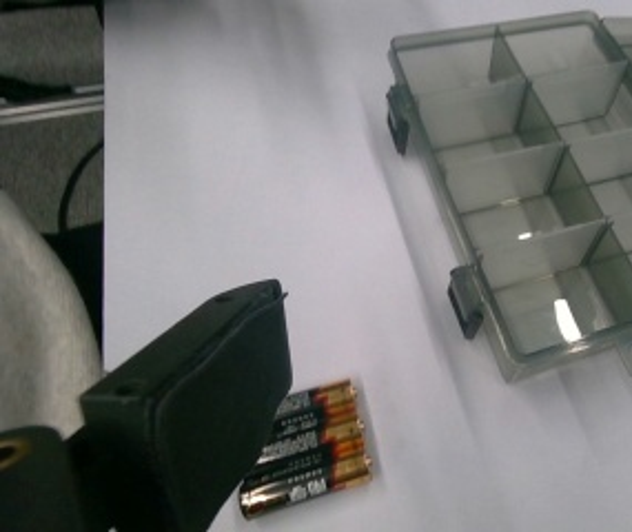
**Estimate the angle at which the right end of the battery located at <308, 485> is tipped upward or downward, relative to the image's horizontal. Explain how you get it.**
Ends: right <370, 466>; left <240, 505>
Result: 16 degrees up

